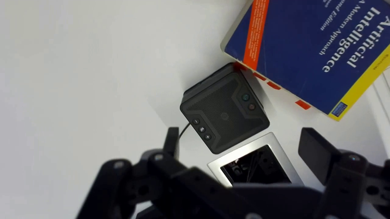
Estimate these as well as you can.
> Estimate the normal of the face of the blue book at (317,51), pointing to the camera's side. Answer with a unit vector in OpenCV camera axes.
x=-0.12, y=0.33, z=-0.94
